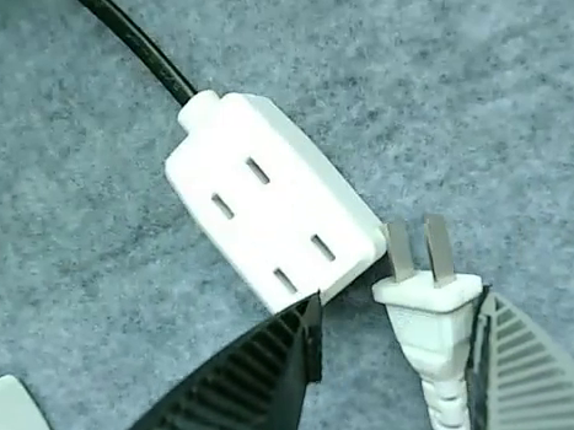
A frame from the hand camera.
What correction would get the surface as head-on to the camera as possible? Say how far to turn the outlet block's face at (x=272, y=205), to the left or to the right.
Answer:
turn it 26° right
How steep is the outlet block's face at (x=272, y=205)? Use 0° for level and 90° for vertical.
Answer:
4°
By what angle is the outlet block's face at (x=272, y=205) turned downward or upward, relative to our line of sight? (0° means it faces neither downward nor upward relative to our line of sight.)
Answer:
7° down
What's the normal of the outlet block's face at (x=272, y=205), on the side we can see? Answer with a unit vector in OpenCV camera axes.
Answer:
x=-0.42, y=0.13, z=-0.90
